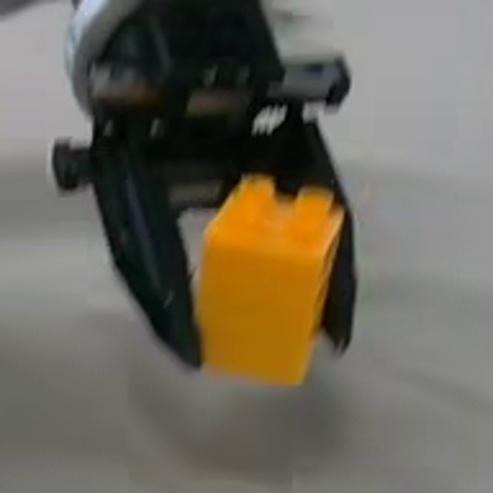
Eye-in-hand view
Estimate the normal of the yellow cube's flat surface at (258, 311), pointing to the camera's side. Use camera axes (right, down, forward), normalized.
x=-0.17, y=0.46, z=-0.87
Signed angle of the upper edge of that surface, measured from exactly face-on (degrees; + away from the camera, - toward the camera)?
-31
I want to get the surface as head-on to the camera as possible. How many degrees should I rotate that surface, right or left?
Turn it right by 11 degrees
